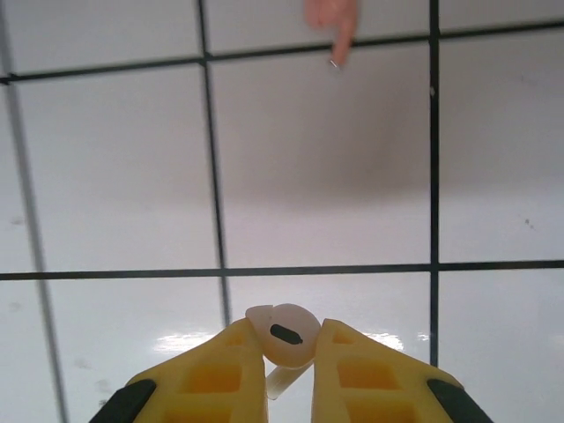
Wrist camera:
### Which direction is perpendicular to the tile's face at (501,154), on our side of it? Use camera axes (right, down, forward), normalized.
(-0.11, 0.14, -0.98)

